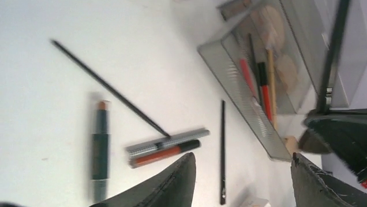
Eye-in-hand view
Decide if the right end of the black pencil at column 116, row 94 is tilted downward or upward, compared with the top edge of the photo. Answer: downward
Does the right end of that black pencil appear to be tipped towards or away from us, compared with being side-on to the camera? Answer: away from us
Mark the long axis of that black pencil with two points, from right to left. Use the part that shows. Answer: column 168, row 137 and column 51, row 39
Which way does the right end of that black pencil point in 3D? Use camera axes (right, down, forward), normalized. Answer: [0.64, 0.65, 0.39]
